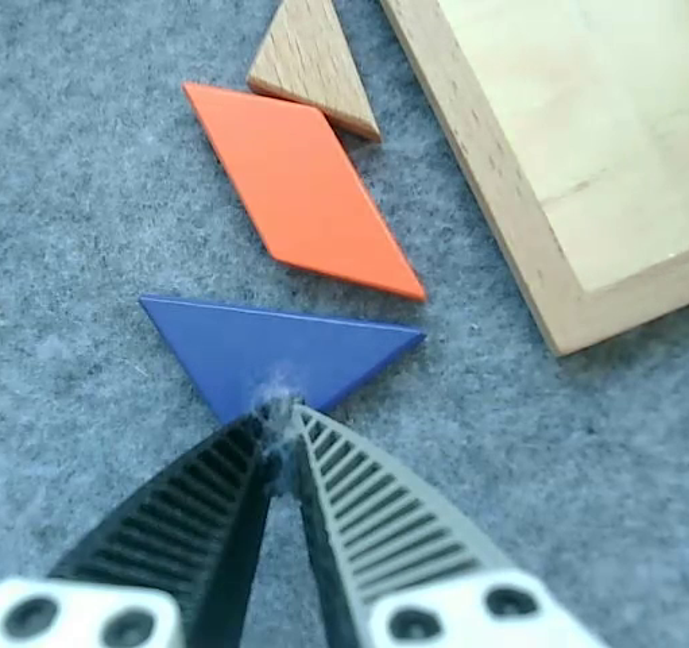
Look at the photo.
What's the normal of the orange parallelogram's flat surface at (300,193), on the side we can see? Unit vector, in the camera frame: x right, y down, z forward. (-0.14, -0.08, -0.99)
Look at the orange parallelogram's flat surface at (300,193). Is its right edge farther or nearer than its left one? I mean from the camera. nearer
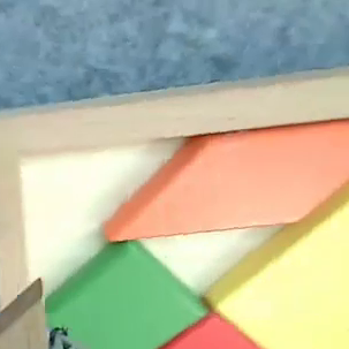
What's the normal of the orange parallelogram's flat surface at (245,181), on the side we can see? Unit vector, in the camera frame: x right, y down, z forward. (0.28, 0.40, -0.88)
